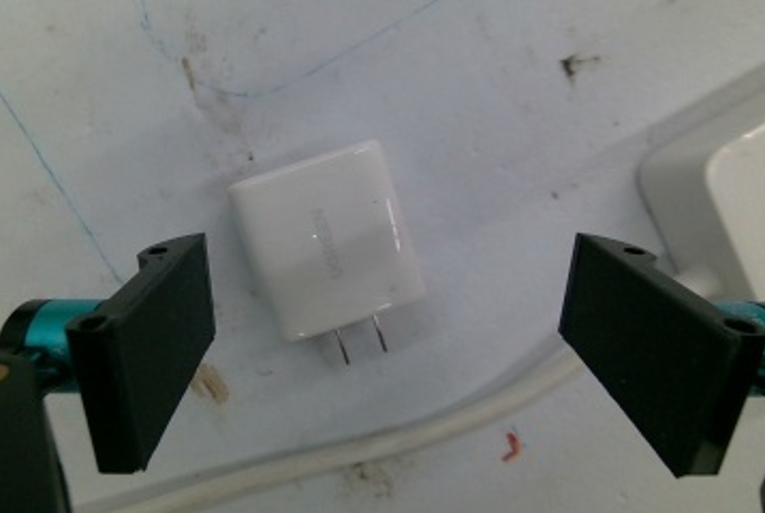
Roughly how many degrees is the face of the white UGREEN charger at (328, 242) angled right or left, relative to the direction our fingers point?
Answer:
3° right.
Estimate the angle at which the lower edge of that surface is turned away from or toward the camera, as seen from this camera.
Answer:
5° away.
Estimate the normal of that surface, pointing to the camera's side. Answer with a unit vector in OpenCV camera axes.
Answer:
(0.13, 0.12, -0.98)
